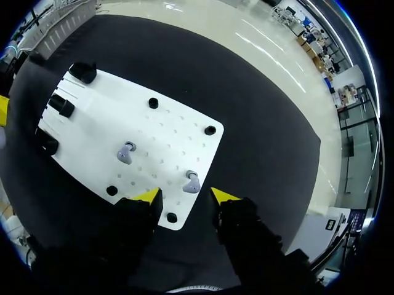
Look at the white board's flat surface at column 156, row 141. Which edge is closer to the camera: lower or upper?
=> the lower edge
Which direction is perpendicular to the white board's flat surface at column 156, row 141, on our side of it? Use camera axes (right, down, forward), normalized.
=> (0.27, -0.11, -0.96)
